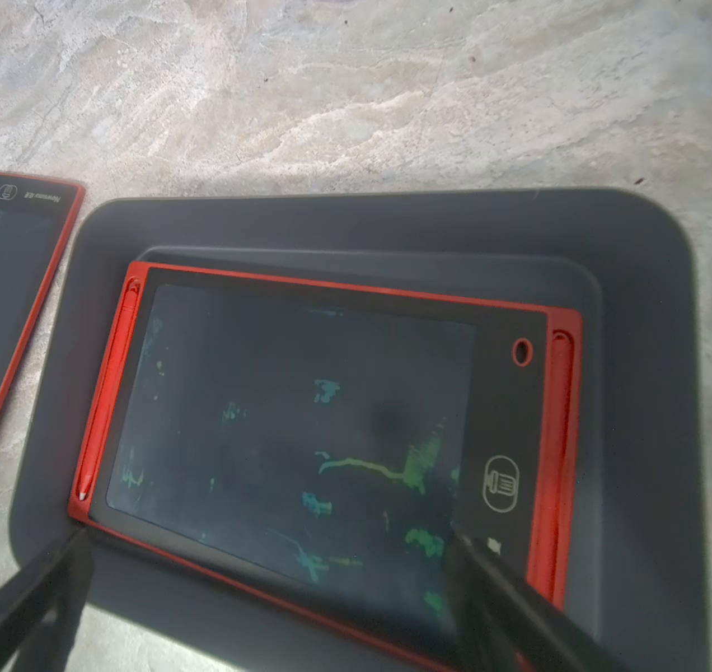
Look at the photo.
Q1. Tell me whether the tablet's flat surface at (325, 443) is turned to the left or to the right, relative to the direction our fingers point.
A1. To the left

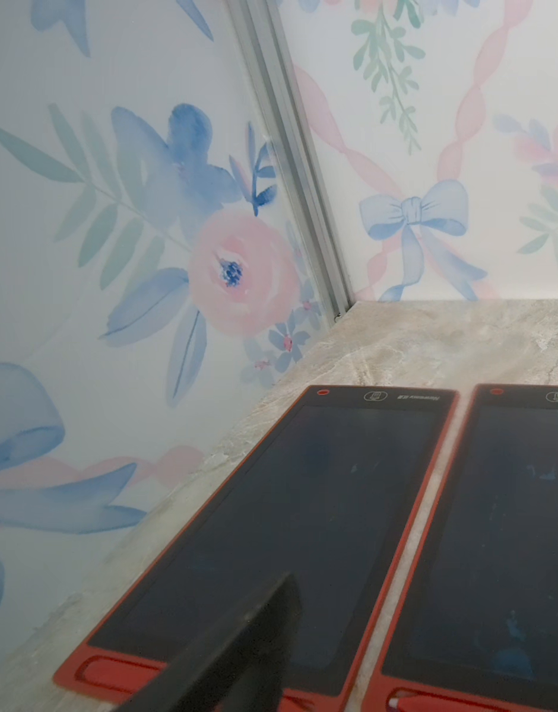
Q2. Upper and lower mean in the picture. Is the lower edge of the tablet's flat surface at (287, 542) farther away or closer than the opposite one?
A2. Closer

